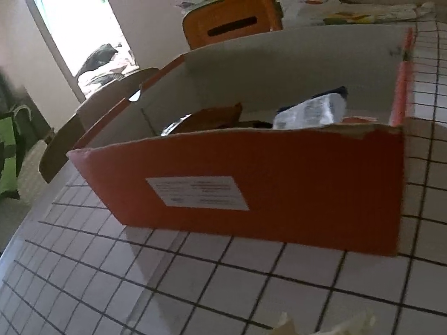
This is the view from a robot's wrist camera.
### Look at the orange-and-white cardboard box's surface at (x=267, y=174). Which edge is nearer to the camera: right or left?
right

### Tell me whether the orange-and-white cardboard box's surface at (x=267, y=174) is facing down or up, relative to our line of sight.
down

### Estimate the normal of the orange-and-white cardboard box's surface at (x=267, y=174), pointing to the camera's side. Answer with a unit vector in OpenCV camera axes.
[-0.40, 0.70, -0.59]

